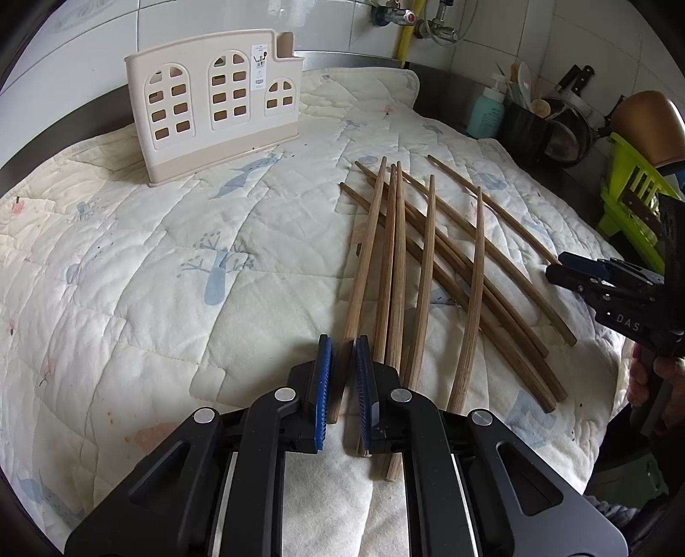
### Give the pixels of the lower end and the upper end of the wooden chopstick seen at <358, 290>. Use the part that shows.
<329, 422> and <385, 157>

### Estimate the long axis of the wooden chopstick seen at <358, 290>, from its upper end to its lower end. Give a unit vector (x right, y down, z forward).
[-0.20, 0.76, -0.62]

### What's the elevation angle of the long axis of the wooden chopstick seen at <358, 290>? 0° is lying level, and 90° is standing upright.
1°

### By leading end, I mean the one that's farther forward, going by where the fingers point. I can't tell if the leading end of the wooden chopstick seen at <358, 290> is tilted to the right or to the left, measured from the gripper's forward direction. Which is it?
Right

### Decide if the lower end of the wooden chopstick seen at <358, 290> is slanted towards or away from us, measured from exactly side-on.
Towards

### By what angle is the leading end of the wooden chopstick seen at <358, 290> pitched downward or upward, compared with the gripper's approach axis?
Up by 35°

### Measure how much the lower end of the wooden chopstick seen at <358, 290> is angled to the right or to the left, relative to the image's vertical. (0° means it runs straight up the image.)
Left by 12°

